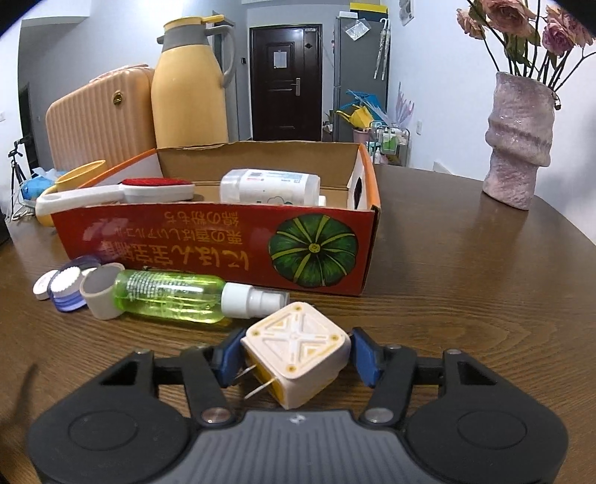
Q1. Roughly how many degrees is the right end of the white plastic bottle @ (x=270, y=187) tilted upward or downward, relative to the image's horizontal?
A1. down by 5°

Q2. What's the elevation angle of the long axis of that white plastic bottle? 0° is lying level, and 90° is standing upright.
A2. 3°

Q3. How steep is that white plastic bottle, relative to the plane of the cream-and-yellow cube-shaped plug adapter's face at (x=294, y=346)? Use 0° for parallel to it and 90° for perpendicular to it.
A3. 2°

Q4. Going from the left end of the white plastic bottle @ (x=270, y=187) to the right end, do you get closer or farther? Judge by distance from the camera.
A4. closer

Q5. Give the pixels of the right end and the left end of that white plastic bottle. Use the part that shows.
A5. (x=320, y=192) and (x=220, y=184)

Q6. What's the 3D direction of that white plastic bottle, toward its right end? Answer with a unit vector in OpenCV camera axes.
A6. (0.98, 0.12, -0.12)

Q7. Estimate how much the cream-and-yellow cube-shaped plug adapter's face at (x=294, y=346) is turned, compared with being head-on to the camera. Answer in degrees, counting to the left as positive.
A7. 0

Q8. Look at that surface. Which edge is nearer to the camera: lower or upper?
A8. lower

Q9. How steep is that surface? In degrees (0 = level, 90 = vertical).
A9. 1°

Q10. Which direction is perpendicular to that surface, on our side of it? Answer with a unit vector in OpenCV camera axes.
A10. (0.00, -0.87, -0.50)

